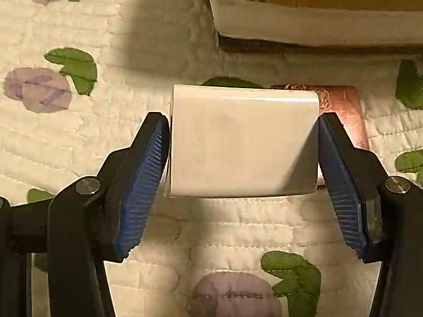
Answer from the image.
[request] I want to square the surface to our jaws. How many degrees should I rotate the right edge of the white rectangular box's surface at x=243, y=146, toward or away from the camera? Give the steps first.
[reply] Normal (right, down, forward): [0.08, 0.16, -0.98]
Line between the fingertips: [1.00, 0.02, -0.07]
Result: turn it toward the camera by 9 deg
